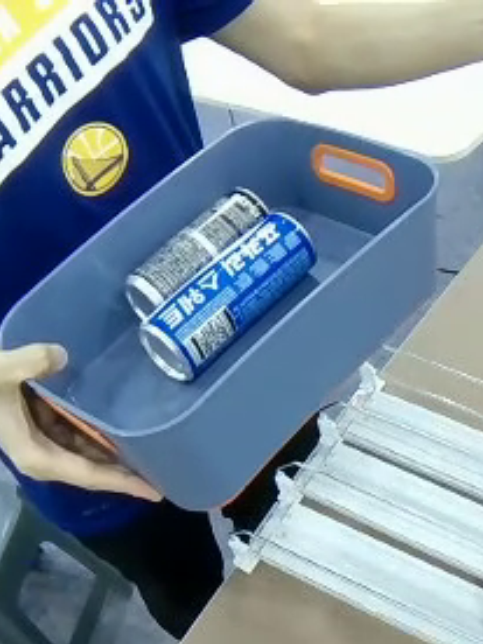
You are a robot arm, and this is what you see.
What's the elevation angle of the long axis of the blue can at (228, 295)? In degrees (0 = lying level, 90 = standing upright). 0°
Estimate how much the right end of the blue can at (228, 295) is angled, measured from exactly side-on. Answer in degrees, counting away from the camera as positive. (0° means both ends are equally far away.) 22
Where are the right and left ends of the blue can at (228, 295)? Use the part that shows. (303, 229) and (156, 363)
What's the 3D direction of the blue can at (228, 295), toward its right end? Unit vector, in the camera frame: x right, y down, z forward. [0.68, -0.64, 0.36]
